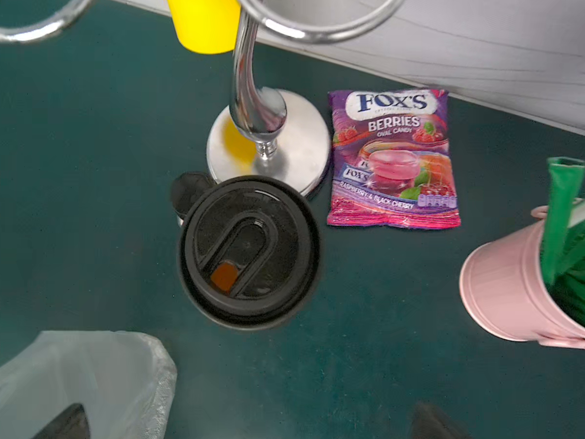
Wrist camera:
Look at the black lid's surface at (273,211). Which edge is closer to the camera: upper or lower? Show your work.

Normal (right, down, forward): [0.08, -0.29, -0.95]
Result: Lower

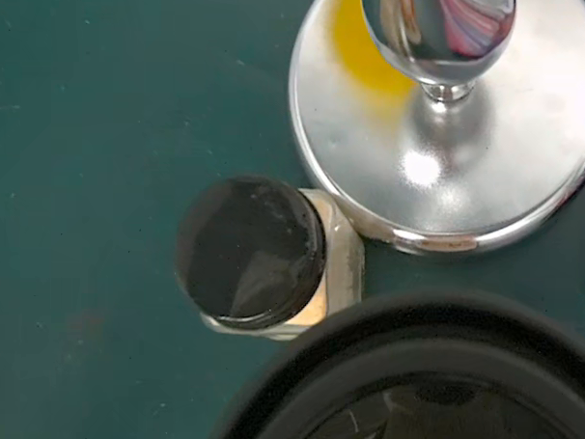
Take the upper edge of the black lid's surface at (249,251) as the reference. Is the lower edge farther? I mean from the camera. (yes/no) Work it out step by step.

Normal (right, down, forward): [-0.11, -0.20, -0.97]
Result: No

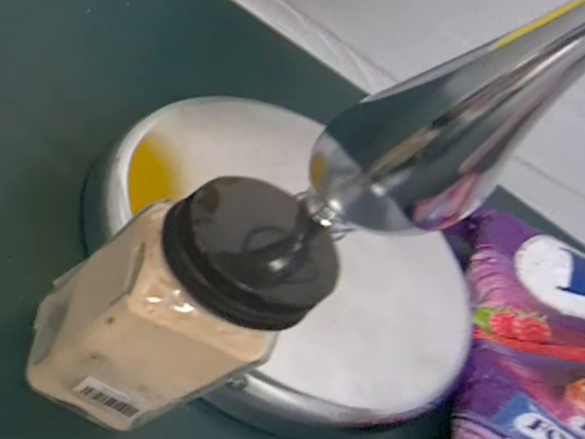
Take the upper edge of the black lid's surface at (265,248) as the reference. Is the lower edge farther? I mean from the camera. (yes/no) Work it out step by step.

Normal (right, down, forward): [0.52, -0.49, -0.70]
Result: No

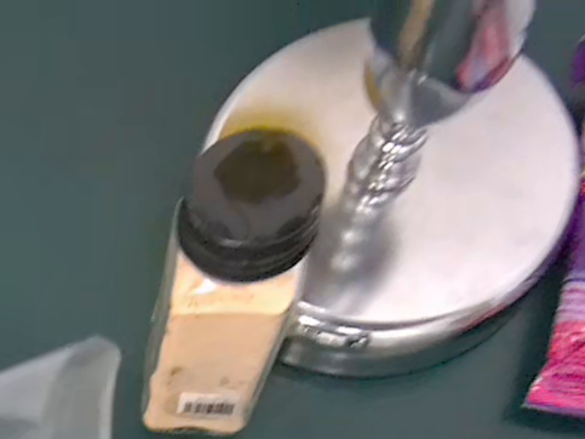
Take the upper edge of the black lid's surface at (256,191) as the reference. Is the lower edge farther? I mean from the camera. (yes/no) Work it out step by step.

Normal (right, down, forward): [0.23, -0.52, -0.82]
Result: No

